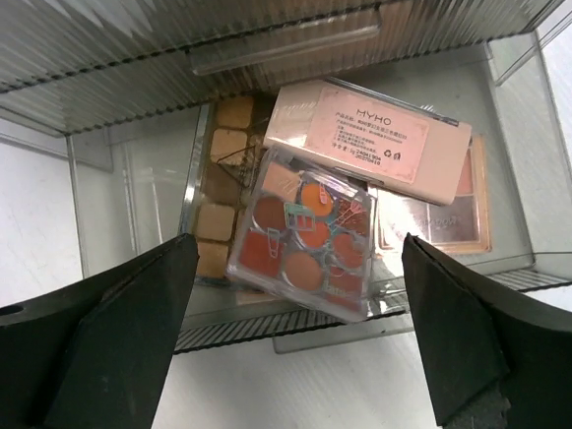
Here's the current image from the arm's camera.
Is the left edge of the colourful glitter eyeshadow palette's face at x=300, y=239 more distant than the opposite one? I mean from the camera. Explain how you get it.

Normal (right, down, forward): x=0.15, y=-0.09, z=-0.98
Result: no

